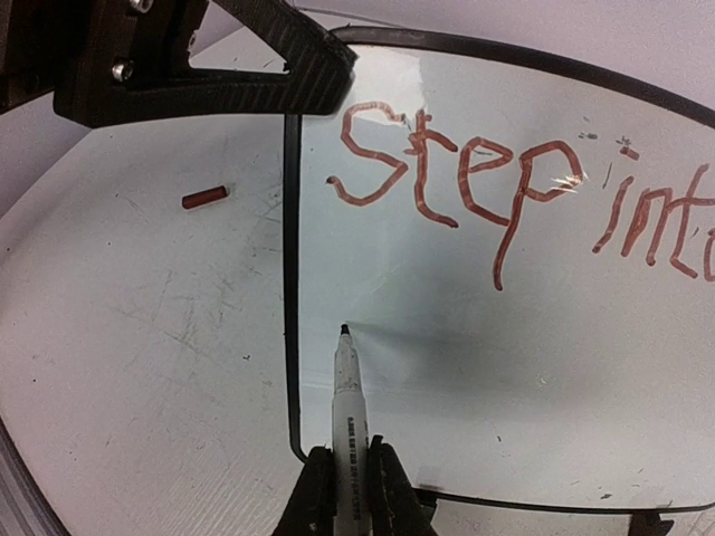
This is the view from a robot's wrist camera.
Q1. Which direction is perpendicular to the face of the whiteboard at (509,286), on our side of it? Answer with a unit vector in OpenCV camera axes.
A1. (-0.23, 0.45, -0.86)

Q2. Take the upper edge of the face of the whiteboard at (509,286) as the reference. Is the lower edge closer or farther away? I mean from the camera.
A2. farther away

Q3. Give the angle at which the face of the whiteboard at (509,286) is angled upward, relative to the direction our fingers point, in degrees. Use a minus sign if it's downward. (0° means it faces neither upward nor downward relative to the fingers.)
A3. -1

